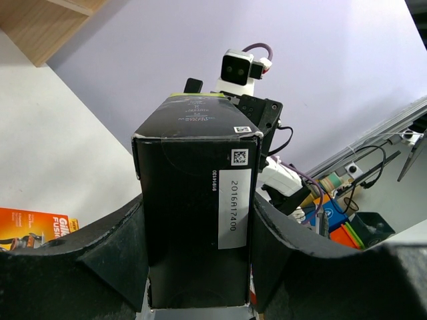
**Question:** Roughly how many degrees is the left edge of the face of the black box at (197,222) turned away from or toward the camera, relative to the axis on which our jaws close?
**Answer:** 3 degrees toward the camera.

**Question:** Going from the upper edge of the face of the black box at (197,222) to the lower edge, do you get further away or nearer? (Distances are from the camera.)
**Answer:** Further away.

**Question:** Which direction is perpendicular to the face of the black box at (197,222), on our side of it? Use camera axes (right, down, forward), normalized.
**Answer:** [0.05, 0.32, -0.95]

